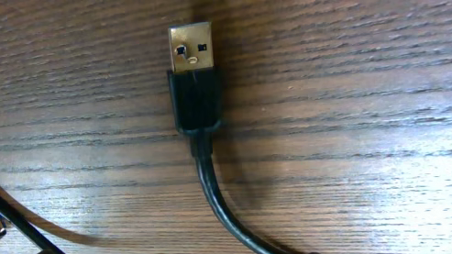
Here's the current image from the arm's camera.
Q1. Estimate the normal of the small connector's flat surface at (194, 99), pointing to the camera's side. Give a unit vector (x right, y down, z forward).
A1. x=0.10, y=0.30, z=-0.95

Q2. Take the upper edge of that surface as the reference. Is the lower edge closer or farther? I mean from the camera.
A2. farther

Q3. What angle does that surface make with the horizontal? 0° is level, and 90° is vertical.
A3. 13 deg

